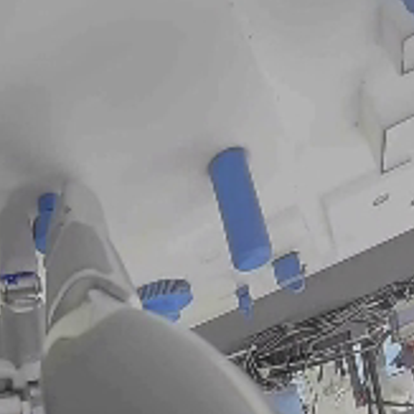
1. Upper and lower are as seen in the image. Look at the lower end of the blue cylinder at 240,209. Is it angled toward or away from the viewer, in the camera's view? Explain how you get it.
Ends: lower 255,268; upper 223,151
Axis, upper to lower (right, down, forward): (0.25, 0.83, -0.49)
Result: toward
